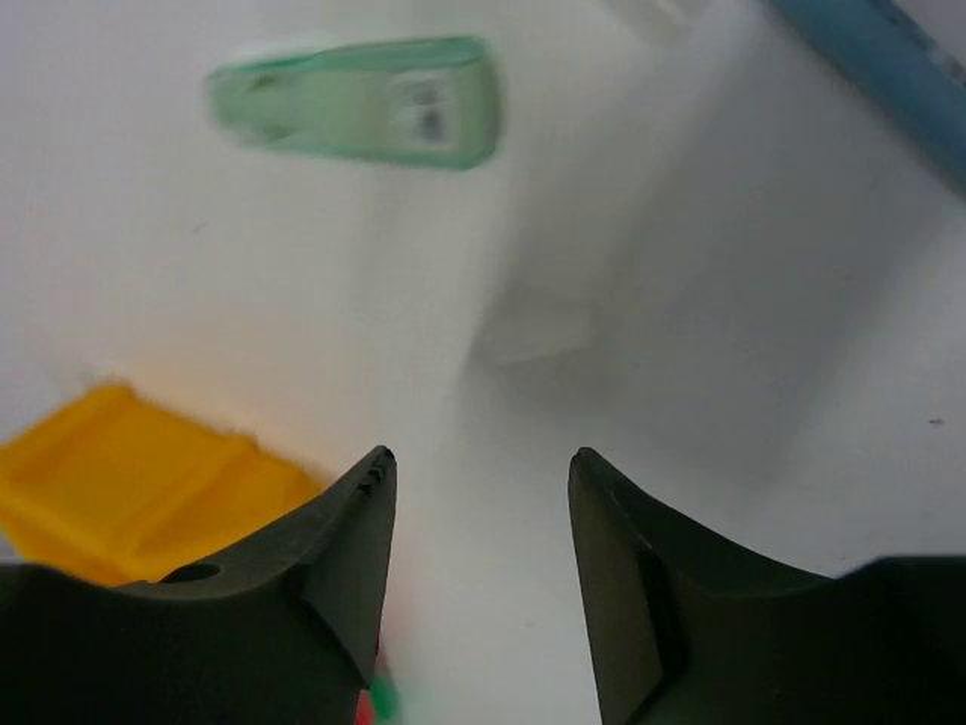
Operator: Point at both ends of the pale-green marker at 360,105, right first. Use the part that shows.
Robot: 500,106 and 208,104
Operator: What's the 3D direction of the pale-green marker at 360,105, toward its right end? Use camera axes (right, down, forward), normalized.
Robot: [0.87, 0.20, -0.45]
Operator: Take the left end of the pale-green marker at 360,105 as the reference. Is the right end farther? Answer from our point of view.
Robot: no
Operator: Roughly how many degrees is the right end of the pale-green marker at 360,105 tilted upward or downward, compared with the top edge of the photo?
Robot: 0°
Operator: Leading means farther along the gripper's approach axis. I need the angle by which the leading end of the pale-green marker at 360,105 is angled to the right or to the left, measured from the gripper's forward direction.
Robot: 62° to the left
